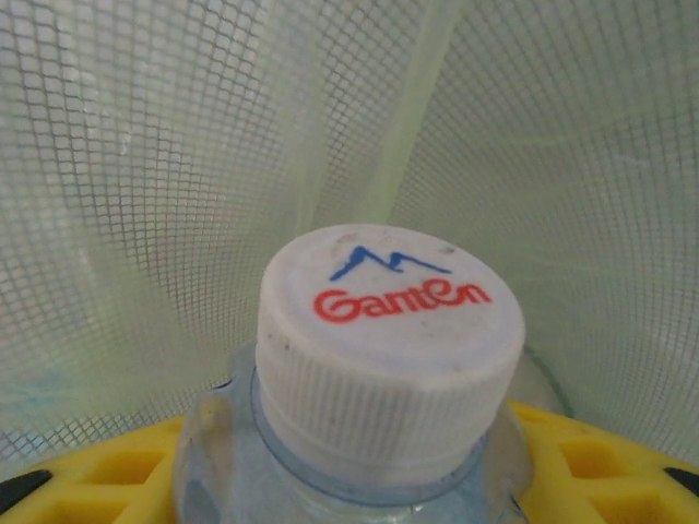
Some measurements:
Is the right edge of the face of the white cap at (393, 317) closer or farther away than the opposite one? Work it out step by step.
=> Normal (right, down, forward): (0.13, -0.78, -0.61)
Result: Farther away.
